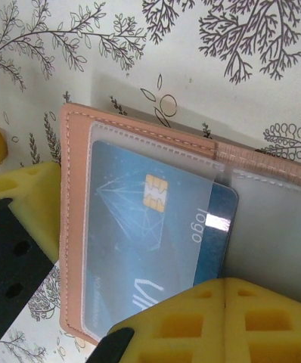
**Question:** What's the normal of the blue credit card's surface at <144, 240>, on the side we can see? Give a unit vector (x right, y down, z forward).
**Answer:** x=-0.59, y=0.21, z=-0.78

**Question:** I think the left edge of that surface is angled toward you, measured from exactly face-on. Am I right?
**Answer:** No.

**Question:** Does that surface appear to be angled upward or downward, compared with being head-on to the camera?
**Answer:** Down.

